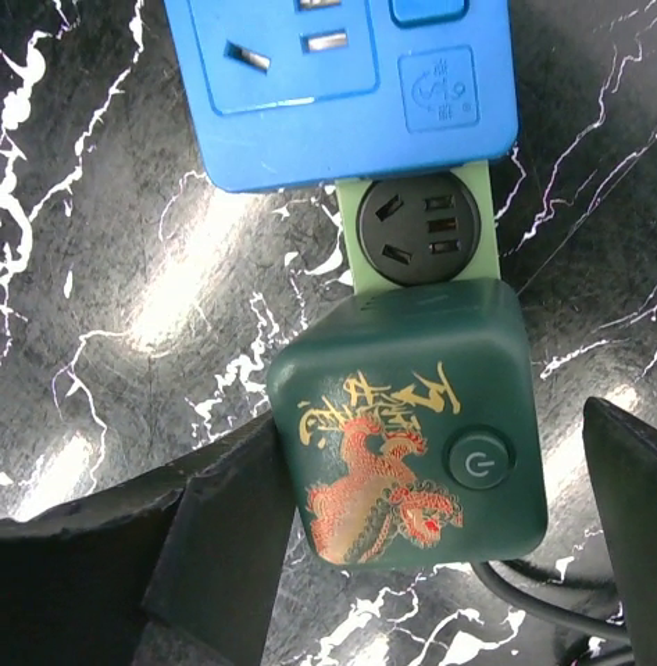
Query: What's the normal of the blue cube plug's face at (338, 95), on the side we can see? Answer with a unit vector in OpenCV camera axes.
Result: x=-0.25, y=0.32, z=-0.91
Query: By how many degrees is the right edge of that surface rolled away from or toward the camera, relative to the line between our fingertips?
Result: Toward by 3 deg
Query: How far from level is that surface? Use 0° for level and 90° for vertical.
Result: 3 deg
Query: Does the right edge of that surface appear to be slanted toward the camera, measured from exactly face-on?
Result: Yes
